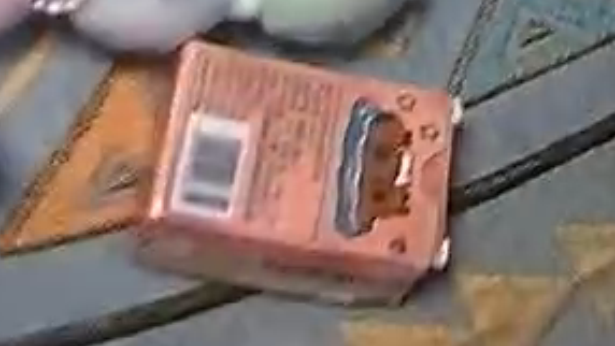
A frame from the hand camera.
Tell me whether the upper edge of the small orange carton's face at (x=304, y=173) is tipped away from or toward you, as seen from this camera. away
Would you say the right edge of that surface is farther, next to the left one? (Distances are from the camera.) yep
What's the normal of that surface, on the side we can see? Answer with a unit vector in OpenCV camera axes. [0.29, -0.22, -0.93]
